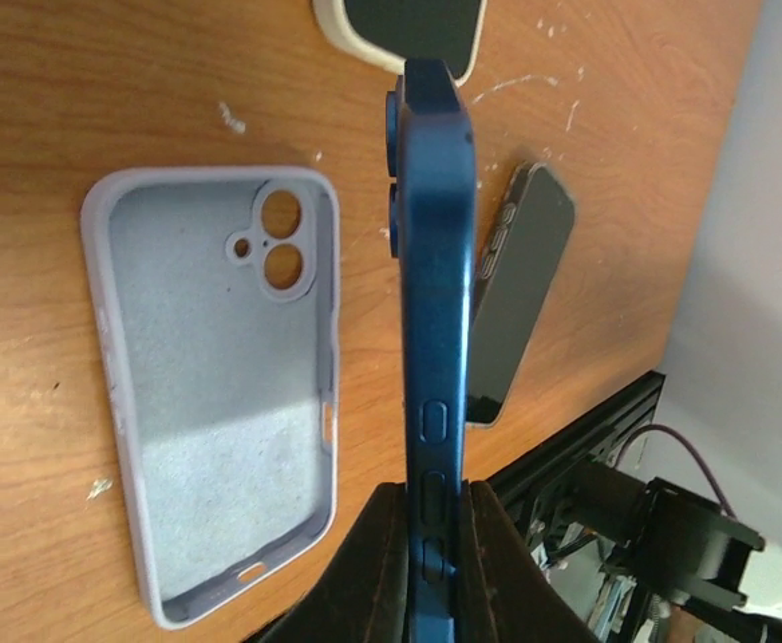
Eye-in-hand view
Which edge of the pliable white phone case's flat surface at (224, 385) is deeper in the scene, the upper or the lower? Lower
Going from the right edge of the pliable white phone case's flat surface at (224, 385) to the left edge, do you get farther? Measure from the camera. No
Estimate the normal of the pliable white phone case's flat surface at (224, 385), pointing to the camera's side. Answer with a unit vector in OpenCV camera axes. x=0.72, y=0.26, z=-0.64
